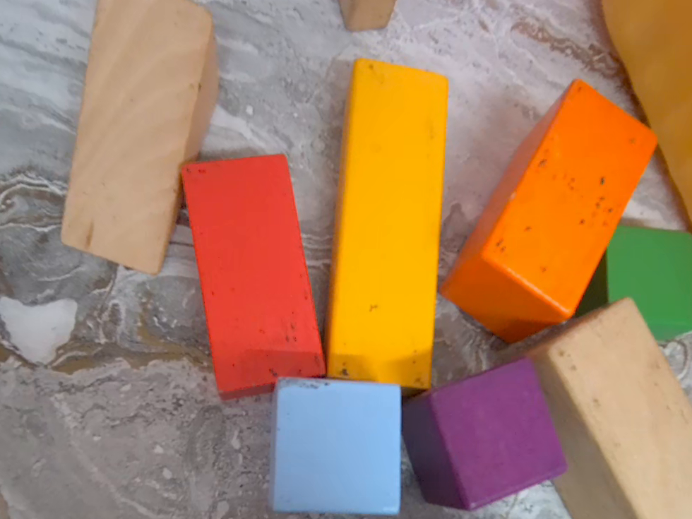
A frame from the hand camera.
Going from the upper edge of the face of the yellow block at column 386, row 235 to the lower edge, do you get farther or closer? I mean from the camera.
closer
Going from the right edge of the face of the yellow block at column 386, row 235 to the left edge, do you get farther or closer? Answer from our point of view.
closer
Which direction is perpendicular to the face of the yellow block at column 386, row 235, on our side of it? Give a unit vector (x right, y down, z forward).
(0.20, -0.39, -0.90)
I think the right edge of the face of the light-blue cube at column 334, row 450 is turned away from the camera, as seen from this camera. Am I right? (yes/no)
yes
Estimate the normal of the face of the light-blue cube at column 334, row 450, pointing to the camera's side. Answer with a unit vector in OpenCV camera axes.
(0.20, -0.37, -0.91)
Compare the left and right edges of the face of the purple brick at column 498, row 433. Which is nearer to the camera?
left
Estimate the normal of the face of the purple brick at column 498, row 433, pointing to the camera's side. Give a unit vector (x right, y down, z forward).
(0.19, -0.37, -0.91)
